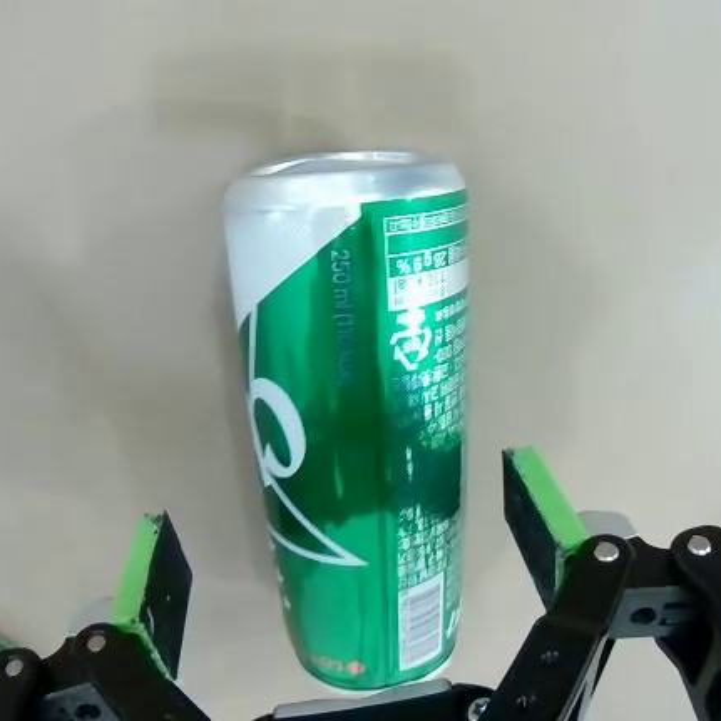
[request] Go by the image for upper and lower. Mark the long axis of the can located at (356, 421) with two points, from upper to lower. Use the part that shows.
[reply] (333, 153) and (374, 688)
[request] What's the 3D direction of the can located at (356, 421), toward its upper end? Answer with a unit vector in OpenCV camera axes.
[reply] [-0.07, -0.95, -0.31]
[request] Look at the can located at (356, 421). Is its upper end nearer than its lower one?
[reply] Yes
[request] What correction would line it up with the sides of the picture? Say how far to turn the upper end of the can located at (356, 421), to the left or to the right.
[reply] Turn it 4 degrees right
